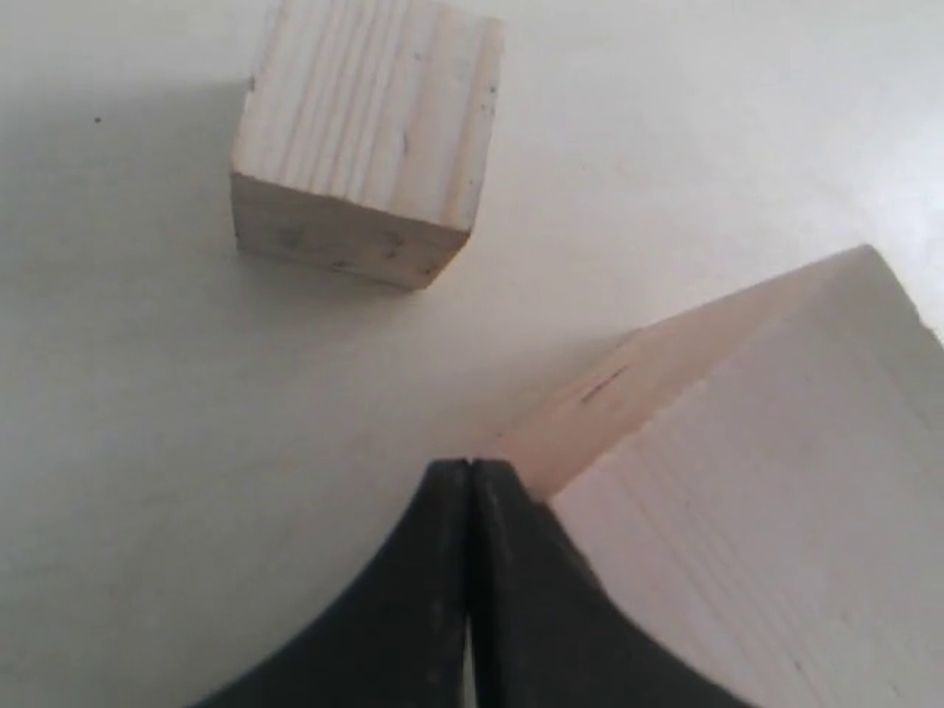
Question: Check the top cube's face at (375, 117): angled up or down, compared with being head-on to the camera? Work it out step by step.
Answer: Normal (right, down, forward): (0.26, -0.16, -0.95)
Result: up

